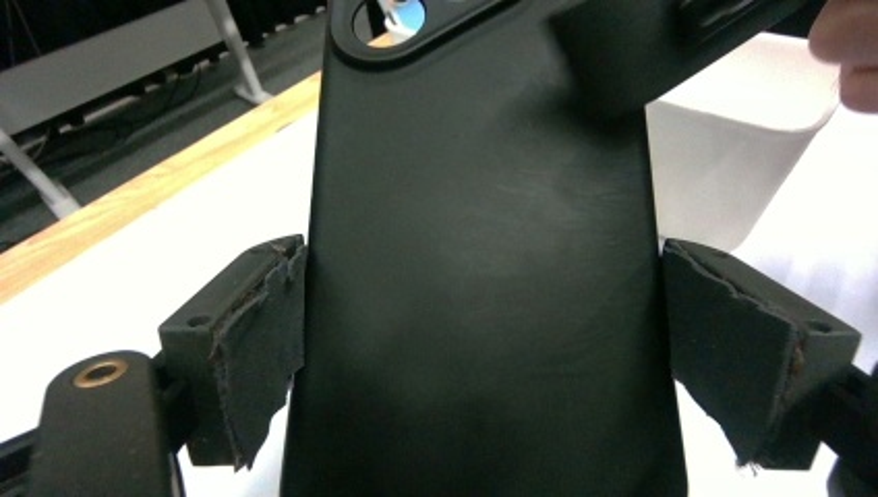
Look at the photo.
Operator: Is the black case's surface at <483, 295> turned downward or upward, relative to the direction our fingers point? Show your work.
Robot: Normal (right, down, forward): (0.00, -0.25, -0.97)
Fingers: (0.00, -0.30, 0.95)
Result: Upward
